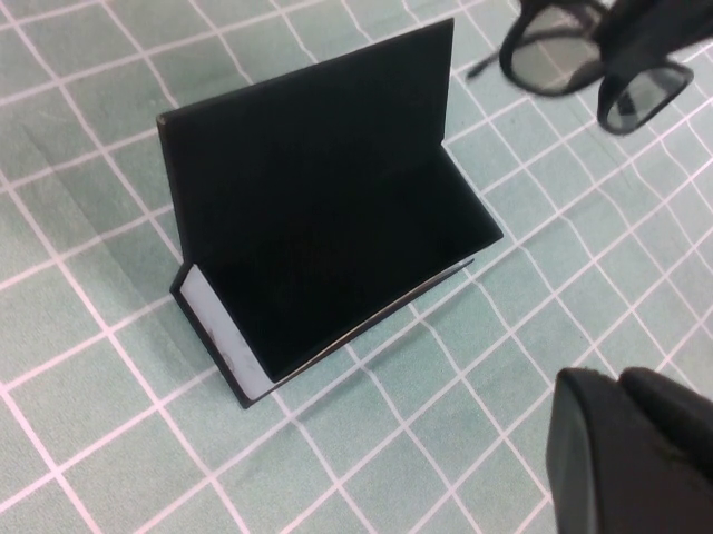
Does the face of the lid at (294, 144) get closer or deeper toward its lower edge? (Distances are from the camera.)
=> deeper
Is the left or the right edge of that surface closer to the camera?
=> left
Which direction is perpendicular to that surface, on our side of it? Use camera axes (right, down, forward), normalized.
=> (0.67, 0.54, -0.52)
